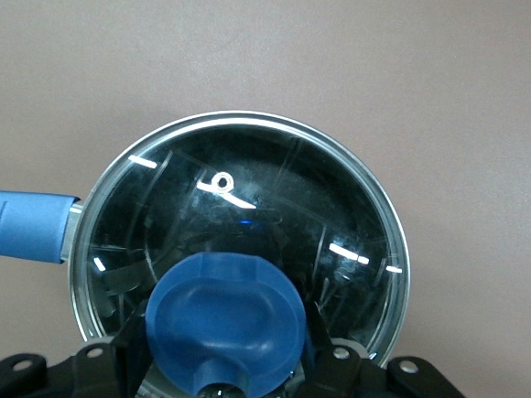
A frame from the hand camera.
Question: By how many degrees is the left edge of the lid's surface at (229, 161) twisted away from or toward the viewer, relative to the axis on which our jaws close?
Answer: Away by 1°.

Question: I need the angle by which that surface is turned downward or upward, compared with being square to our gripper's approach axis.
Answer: 0°.

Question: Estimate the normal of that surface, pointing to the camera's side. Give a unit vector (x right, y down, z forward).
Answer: (0.03, 0.14, -0.99)

